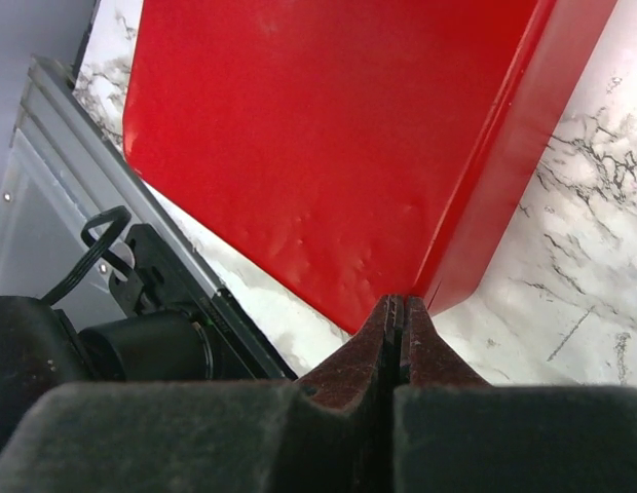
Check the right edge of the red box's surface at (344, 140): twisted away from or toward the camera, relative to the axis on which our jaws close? toward
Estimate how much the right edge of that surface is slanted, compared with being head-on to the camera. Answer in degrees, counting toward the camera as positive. 37
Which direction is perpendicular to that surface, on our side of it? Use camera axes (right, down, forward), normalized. (-0.64, 0.14, -0.75)
